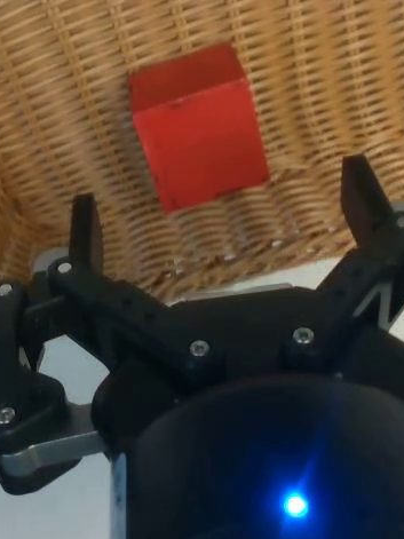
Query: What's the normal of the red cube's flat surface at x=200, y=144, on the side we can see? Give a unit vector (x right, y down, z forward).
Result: x=0.03, y=0.56, z=-0.83
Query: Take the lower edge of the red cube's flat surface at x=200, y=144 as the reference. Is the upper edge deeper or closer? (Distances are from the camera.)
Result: closer
